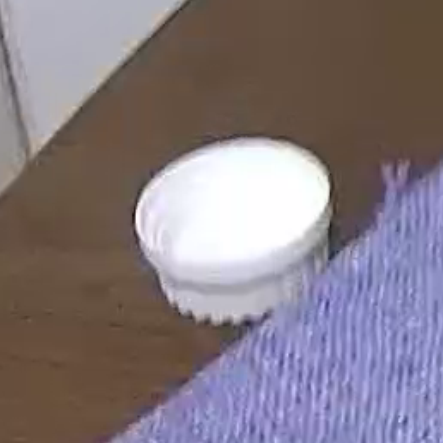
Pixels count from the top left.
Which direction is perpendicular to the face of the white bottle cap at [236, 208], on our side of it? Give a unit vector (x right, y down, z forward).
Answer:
[-0.19, -0.75, -0.63]
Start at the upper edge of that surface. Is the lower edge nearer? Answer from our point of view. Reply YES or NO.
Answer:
YES
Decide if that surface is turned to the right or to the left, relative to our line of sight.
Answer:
left
